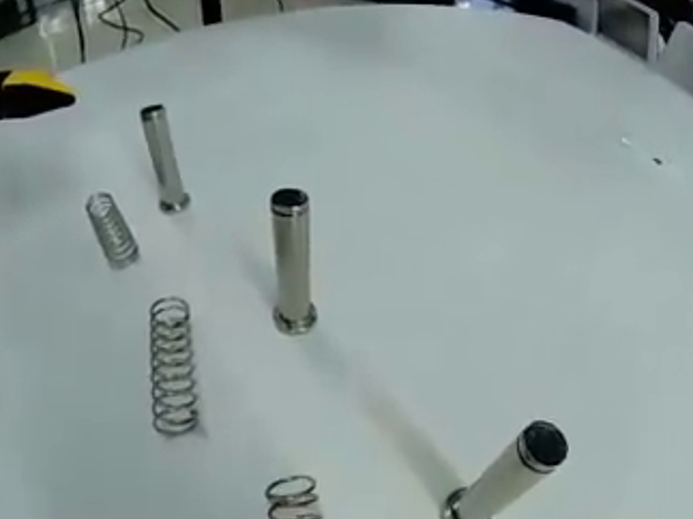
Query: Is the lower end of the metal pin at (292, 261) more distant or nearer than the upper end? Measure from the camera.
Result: more distant
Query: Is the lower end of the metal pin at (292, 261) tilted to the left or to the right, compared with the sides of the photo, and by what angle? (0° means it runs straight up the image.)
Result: to the right by 3°
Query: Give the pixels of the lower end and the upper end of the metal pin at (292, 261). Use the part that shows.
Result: (296, 333) and (288, 189)
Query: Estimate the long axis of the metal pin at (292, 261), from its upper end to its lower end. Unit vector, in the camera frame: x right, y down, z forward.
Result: x=-0.05, y=0.73, z=0.68
